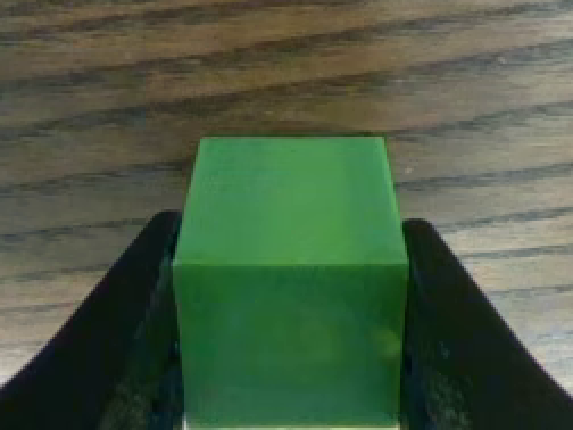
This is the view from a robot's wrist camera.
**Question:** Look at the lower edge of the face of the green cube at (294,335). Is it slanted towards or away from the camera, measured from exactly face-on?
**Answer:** away

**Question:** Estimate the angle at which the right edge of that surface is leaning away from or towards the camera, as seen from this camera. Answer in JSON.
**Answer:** {"direction": "none", "degrees": 0}

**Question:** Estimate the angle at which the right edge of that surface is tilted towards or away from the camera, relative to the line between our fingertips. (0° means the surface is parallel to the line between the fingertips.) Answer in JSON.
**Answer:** {"direction": "away", "degrees": 1}

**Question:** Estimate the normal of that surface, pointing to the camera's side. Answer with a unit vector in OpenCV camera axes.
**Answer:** (0.00, 0.48, -0.88)

